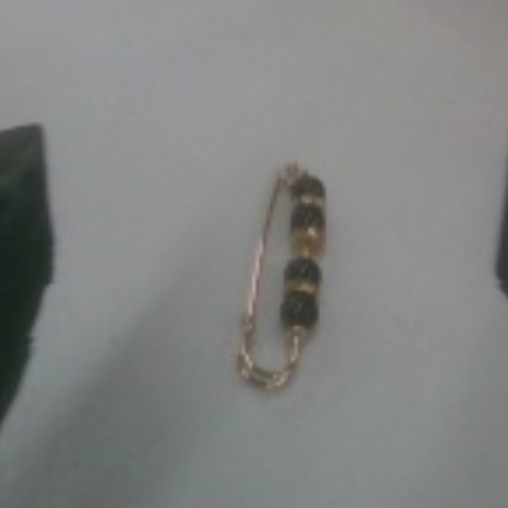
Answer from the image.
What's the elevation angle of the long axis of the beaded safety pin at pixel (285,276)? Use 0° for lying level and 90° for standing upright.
2°.

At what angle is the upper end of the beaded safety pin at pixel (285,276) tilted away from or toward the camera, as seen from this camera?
33° away.

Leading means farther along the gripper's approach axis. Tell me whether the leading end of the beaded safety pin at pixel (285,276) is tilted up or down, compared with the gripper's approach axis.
Up.

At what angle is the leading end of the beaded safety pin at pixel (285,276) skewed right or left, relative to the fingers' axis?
15° right.

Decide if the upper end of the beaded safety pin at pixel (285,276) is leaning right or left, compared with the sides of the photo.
Right.

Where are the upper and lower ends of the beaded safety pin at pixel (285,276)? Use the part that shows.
(306,167) and (263,389)

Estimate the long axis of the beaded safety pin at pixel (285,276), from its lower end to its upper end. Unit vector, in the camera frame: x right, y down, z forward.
x=0.19, y=-0.82, z=0.54

